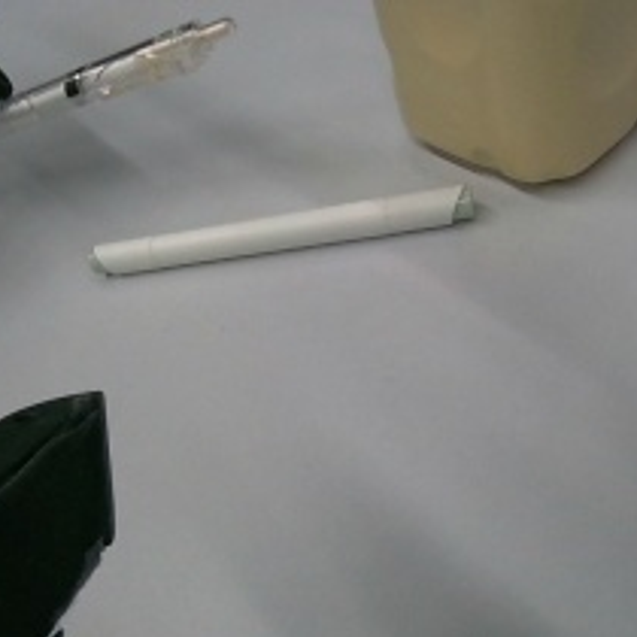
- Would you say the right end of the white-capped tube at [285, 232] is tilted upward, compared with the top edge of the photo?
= yes
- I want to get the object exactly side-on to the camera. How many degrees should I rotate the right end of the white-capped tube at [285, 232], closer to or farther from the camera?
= turn it 21 degrees farther from the camera
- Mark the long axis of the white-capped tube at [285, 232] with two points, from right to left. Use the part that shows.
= [472, 203] and [92, 264]
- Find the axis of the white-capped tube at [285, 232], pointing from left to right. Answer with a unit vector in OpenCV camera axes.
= [0.94, -0.12, -0.31]
